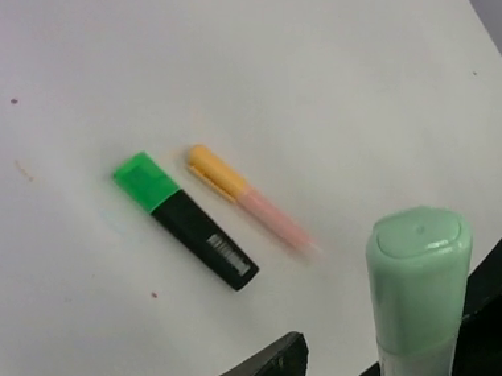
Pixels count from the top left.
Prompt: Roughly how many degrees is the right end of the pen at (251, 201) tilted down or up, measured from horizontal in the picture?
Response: Down by 39°

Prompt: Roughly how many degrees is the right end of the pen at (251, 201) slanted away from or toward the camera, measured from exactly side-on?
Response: Away from the camera by 7°

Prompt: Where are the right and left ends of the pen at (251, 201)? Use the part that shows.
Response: (309, 246) and (189, 151)

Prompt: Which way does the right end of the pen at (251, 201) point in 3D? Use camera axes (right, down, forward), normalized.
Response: [0.76, 0.64, 0.11]

